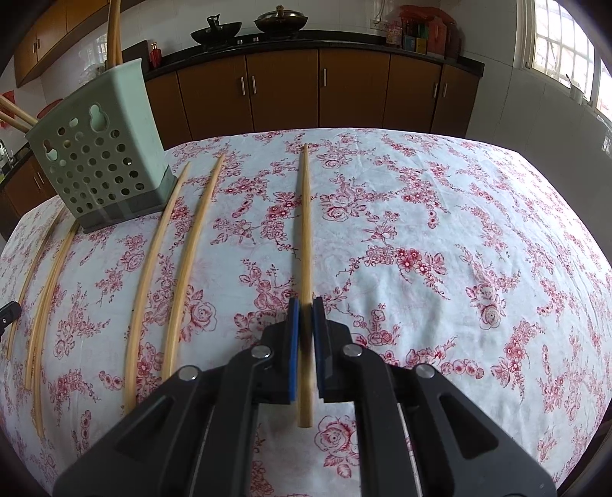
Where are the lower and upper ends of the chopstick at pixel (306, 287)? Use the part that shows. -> (305, 427) and (306, 144)
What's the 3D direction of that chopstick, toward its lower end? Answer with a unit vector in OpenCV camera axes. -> [0.00, 0.76, -0.65]
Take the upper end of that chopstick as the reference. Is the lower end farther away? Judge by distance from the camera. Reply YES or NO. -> NO
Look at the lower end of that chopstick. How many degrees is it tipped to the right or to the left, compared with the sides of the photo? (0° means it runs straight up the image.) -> 0 degrees
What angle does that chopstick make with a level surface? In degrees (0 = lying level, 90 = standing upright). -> 1 degree
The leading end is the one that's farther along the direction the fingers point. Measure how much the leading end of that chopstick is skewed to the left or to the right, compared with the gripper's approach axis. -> 0 degrees
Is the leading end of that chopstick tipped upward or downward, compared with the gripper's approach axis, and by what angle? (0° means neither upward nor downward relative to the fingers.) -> upward by 35 degrees
